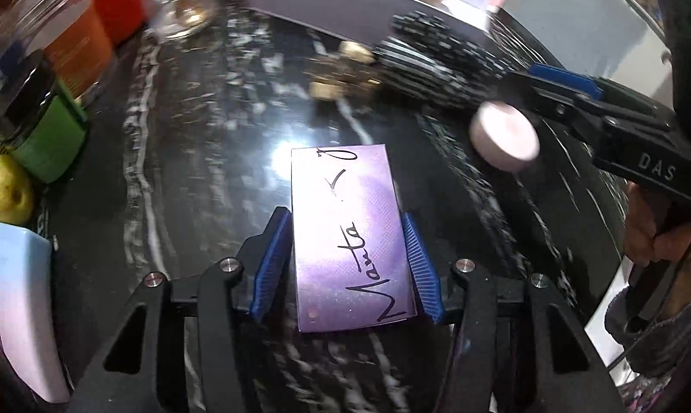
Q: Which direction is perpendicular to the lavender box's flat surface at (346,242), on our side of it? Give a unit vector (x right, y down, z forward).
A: x=0.08, y=-0.40, z=-0.91
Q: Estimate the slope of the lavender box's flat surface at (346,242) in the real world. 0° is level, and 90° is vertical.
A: 4 deg
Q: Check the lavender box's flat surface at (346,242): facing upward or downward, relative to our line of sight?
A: upward
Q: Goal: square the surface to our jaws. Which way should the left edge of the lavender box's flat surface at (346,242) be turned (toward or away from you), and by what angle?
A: turn it 3 deg away from me
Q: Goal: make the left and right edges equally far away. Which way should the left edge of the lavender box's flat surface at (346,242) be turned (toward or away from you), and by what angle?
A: turn it 5 deg away from me
